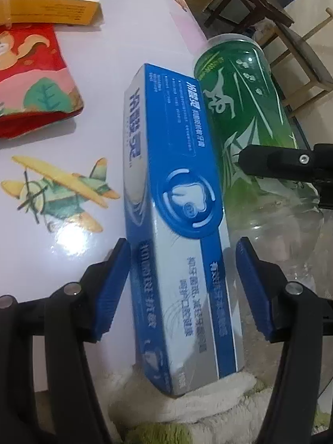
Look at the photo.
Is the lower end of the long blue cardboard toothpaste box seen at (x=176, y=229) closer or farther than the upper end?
closer

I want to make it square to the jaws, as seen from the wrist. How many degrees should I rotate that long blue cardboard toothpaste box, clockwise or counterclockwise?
turn it 8° clockwise

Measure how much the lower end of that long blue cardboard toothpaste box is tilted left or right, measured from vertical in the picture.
6° right

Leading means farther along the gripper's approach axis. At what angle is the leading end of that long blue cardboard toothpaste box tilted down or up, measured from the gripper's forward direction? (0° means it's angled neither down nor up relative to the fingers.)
55° up

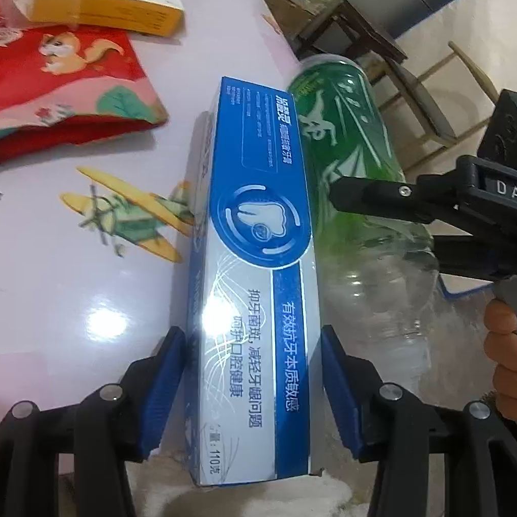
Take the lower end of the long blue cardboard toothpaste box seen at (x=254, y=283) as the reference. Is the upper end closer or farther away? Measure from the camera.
farther away

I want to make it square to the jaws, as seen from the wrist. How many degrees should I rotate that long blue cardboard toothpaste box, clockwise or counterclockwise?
0°

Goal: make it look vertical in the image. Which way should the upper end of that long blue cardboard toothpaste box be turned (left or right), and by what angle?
0°

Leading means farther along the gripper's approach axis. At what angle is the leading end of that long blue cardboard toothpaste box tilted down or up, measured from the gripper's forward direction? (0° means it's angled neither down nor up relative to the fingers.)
51° up

